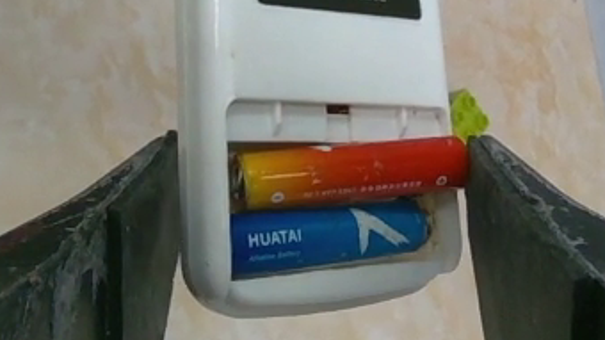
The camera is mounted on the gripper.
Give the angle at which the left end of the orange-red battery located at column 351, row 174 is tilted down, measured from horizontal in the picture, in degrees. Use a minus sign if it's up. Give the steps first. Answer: Ends: left column 233, row 186; right column 468, row 161
Result: 6
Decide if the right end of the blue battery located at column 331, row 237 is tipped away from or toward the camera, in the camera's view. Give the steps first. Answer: Ends: right column 429, row 227; left column 231, row 247
Axis, left to right (right, down, forward): (0.89, -0.04, 0.46)
Result: Away
